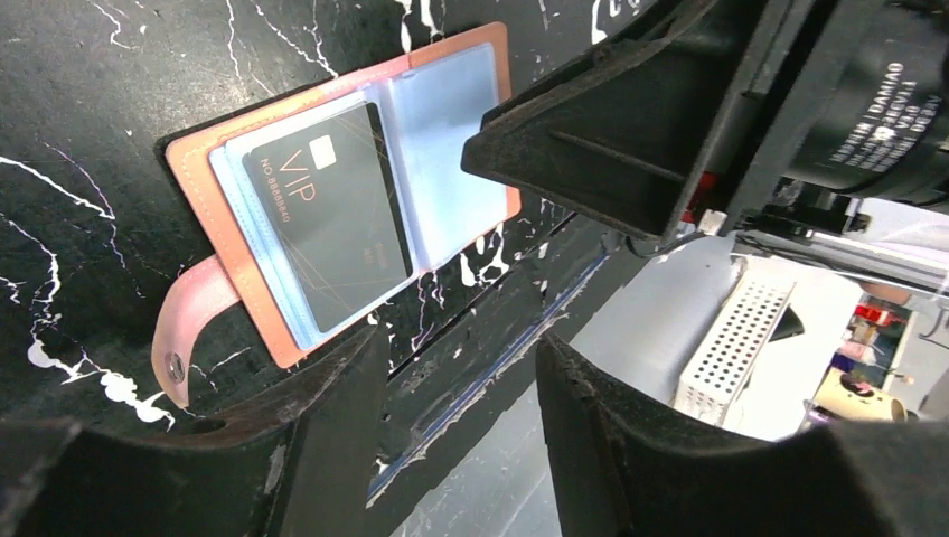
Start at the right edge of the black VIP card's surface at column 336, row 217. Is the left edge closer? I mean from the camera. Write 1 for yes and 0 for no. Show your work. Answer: Normal (right, down, forward): (0.72, 0.35, -0.60)
Result: 1
